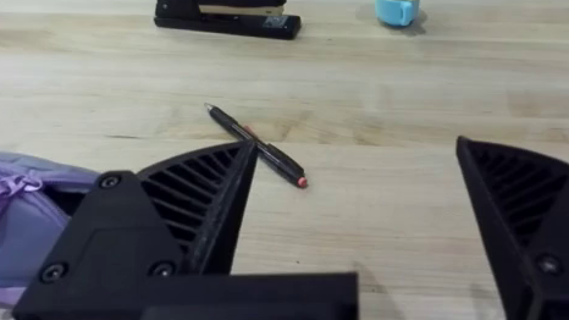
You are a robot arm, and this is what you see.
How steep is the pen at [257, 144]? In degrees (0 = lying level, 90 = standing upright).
0 deg.
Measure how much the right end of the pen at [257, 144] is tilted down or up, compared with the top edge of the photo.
38 deg down.
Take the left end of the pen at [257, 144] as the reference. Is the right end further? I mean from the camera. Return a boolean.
False
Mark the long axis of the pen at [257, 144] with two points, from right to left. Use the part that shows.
[308, 184] and [204, 104]
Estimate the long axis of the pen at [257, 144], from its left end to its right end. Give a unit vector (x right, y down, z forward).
(0.65, 0.50, -0.57)
